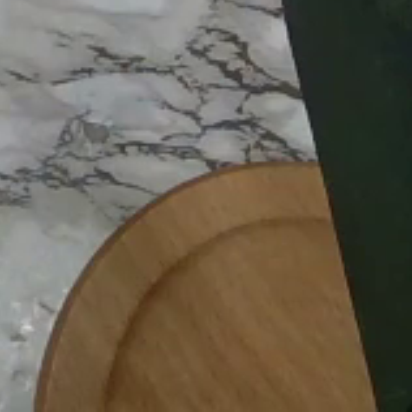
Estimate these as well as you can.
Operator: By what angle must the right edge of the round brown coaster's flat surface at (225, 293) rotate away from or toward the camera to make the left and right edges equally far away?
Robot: Turn it 11 degrees toward the camera.
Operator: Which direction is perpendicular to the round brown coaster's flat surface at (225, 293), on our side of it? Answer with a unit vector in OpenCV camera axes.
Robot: (0.17, -0.12, -0.98)
